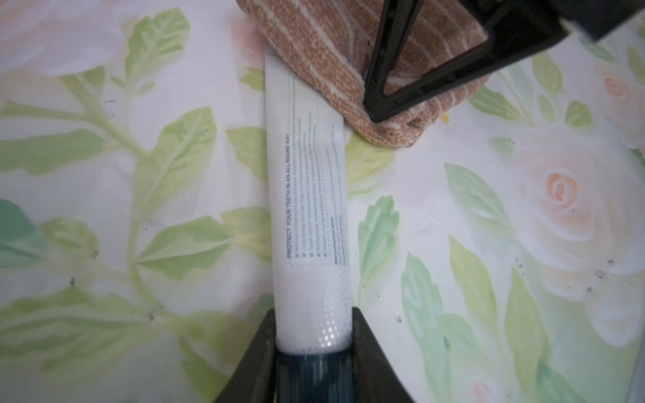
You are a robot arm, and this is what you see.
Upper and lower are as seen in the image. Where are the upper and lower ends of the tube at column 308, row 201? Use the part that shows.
column 294, row 52 and column 323, row 354

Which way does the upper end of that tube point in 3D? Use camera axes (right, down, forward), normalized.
[-0.12, -0.91, 0.41]

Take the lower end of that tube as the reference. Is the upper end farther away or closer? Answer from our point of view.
Farther away

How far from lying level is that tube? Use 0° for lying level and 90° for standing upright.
8°

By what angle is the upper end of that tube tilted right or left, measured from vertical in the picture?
Left by 5°

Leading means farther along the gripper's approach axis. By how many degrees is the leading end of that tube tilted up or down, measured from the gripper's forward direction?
Up by 38°

